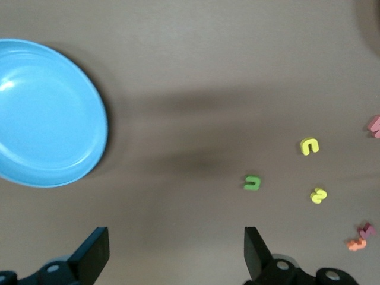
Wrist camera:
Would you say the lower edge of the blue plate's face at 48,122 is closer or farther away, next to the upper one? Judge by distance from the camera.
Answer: Farther away.
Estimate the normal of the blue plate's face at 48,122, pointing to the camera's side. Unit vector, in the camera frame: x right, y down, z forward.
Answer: (0.01, 0.32, -0.95)
